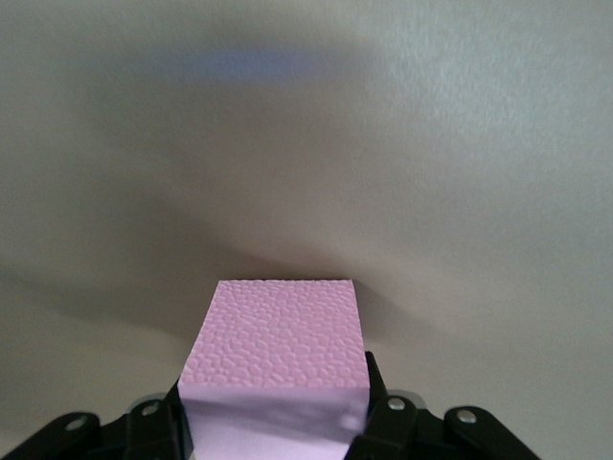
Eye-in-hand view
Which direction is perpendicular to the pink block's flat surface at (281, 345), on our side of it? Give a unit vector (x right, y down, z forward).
[-0.02, -0.91, -0.41]
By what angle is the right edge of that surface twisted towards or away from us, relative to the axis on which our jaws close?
0 deg.
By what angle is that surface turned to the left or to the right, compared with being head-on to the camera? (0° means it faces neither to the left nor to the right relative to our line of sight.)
Left by 5 deg.
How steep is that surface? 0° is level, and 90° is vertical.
89 deg.
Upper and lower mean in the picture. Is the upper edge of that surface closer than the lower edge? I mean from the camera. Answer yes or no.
No.
